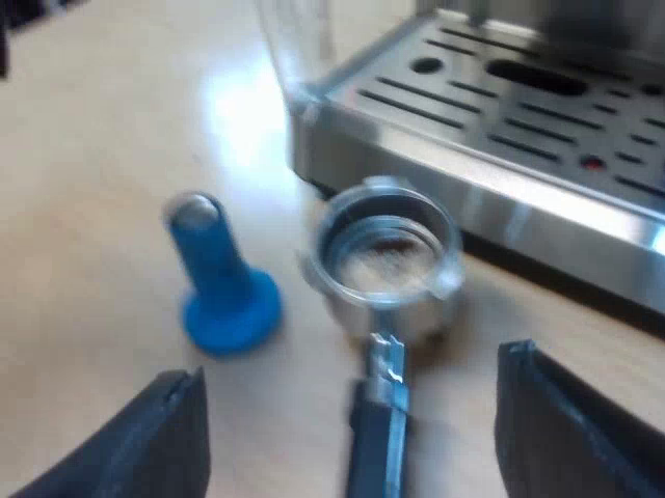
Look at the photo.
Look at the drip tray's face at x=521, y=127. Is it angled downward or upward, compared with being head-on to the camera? Up
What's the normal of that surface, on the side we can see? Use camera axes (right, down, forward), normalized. x=-0.13, y=-0.70, z=-0.70
